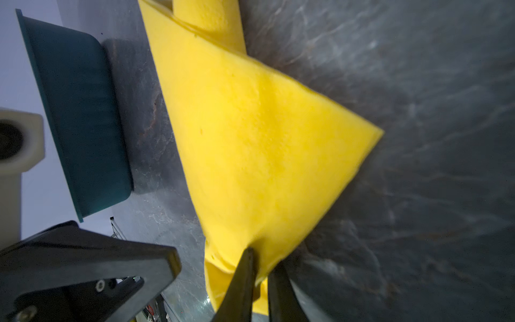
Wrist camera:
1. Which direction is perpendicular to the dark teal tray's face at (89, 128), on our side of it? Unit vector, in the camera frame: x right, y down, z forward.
(0.86, 0.17, -0.49)
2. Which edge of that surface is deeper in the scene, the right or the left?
the right edge
